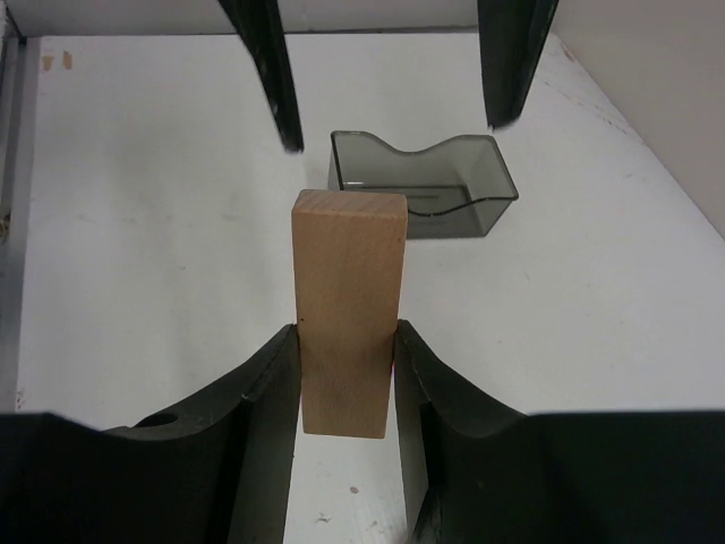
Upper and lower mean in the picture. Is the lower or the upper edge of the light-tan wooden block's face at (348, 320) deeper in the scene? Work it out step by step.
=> Normal (right, down, forward): (-0.05, 0.52, -0.85)
Result: lower
